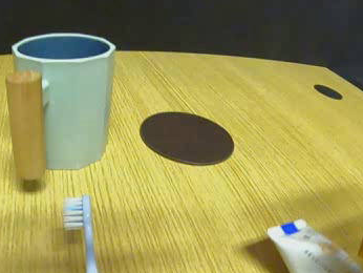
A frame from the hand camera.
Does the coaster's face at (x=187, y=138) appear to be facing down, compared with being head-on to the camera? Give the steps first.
Normal (right, down, forward): x=0.21, y=-0.81, z=-0.55
Result: Nope.
